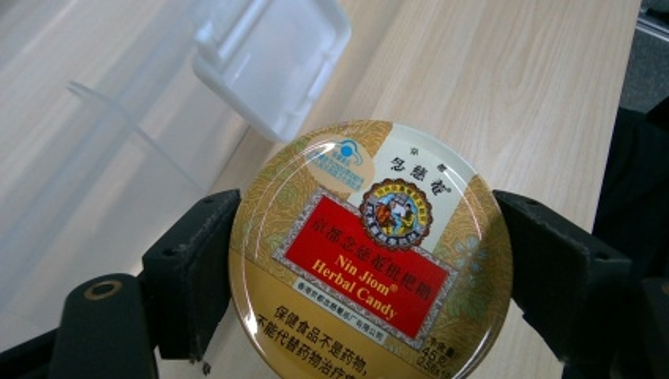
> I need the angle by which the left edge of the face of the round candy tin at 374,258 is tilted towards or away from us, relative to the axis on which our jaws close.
0°
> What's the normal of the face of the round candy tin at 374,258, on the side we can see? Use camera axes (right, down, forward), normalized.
(0.00, -0.15, -0.99)
